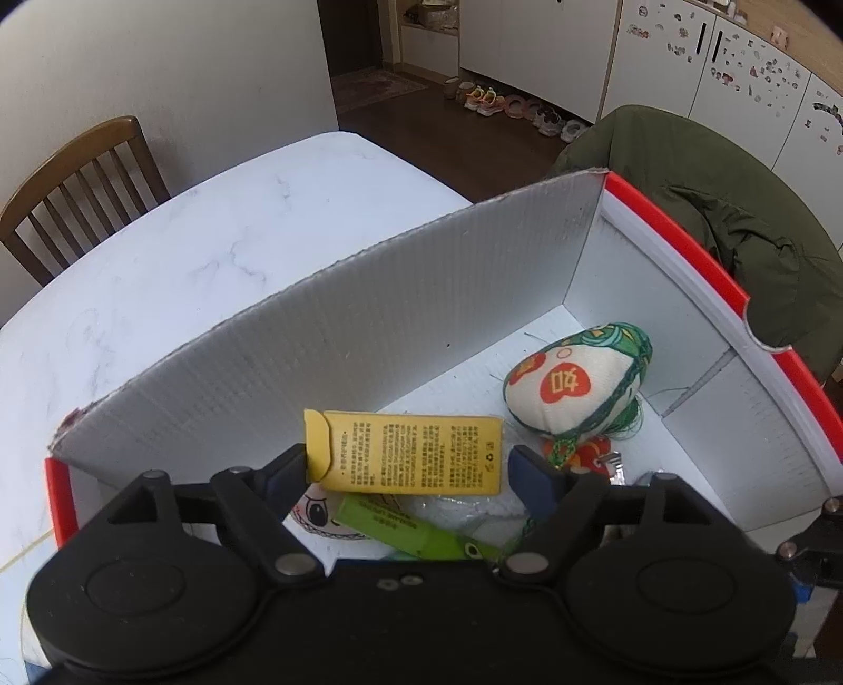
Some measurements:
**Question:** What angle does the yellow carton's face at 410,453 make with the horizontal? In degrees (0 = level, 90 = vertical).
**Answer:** 12 degrees

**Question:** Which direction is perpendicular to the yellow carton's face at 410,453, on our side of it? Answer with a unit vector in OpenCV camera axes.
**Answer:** (0.03, -0.36, -0.93)

